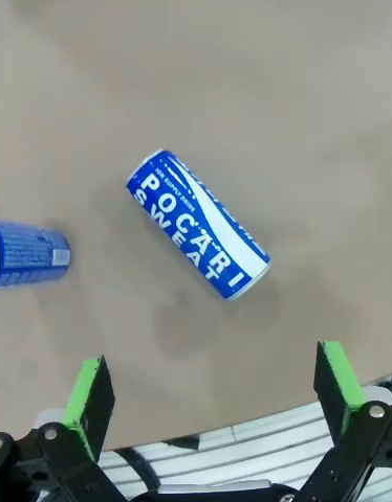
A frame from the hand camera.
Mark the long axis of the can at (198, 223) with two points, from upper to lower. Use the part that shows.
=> (143, 161) and (252, 285)
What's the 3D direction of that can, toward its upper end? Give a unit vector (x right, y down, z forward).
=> (-0.65, -0.76, 0.03)
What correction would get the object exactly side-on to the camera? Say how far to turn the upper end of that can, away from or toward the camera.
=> Turn it toward the camera by 5 degrees
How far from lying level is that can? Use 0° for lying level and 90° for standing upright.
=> 0 degrees
